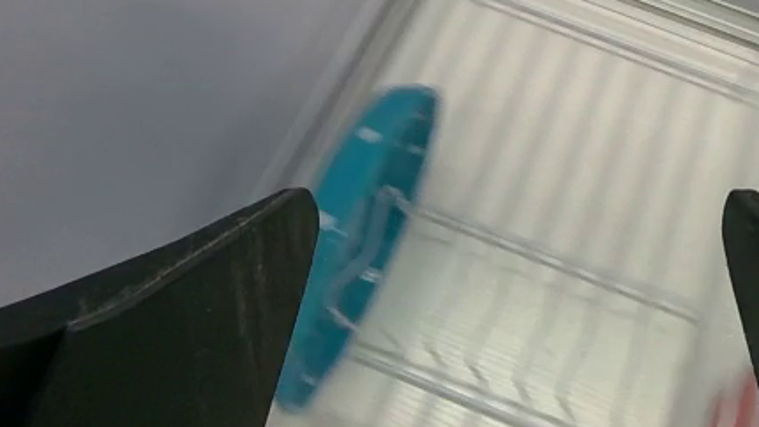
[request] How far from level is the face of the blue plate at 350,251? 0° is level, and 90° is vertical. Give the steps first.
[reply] Normal (right, down, forward): [0.89, 0.39, -0.23]
Up: [-0.11, -0.31, -0.94]
Result: 90°
